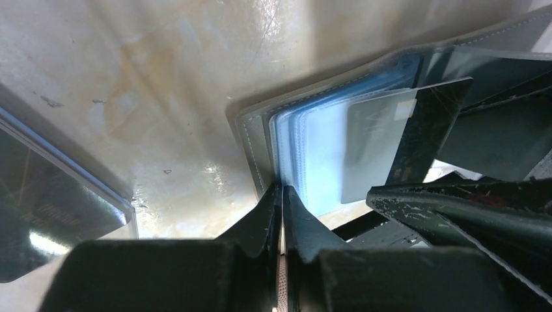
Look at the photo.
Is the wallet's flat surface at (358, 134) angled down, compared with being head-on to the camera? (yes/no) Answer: Yes
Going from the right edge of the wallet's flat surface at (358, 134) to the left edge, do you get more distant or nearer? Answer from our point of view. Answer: Nearer
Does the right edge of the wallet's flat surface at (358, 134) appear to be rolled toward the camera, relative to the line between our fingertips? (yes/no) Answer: No
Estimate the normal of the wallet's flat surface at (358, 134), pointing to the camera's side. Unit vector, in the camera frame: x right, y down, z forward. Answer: [0.23, 0.69, -0.69]
